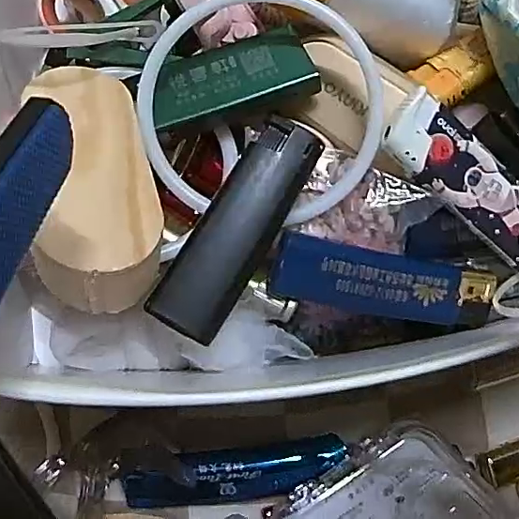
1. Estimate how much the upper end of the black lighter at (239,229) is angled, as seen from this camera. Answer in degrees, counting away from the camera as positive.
11
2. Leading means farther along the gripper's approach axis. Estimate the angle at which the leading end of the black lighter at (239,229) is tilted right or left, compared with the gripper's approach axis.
Right by 30 deg
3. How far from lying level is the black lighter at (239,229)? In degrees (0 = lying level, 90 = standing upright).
0 deg
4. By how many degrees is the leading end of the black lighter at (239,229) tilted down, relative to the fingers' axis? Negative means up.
-31
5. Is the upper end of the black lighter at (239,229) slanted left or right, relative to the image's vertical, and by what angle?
Right by 30 deg
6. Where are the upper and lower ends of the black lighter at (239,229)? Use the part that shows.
(300,123) and (177,333)
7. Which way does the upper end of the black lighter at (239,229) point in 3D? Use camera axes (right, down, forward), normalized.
x=0.47, y=-0.87, z=0.16
